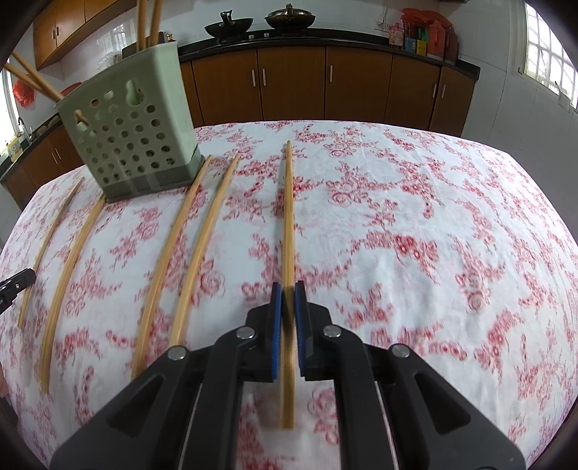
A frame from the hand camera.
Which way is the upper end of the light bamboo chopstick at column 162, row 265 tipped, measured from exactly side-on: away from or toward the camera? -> away
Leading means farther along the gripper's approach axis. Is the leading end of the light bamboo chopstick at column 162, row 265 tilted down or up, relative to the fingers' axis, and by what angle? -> up by 37 degrees
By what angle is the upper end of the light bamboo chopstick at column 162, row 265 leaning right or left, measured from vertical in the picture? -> right by 18 degrees
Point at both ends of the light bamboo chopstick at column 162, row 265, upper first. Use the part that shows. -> column 211, row 155 and column 136, row 379
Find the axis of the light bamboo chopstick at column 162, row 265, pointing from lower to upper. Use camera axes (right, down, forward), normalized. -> [0.03, -0.79, 0.62]
